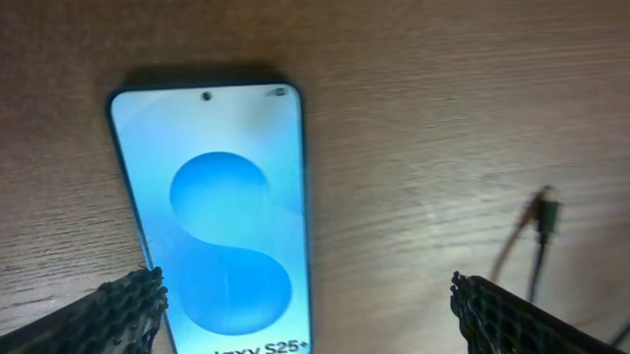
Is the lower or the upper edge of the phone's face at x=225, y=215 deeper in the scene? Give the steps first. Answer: Normal (right, down, forward): [0.17, 0.36, -0.92]
Result: Lower.
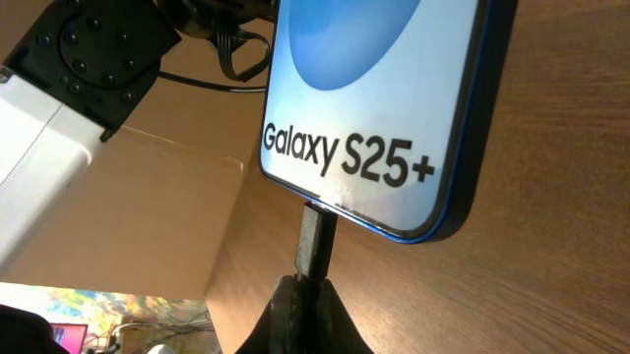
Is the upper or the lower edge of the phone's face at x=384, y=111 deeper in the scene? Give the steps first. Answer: Normal (right, down, forward): [-0.80, -0.08, -0.60]
Result: Upper.
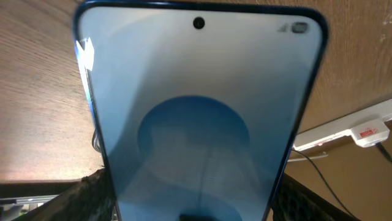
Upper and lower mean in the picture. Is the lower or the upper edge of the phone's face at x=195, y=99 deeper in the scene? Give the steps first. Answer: Normal (right, down, forward): [-0.05, 0.48, -0.88]
Result: Lower.
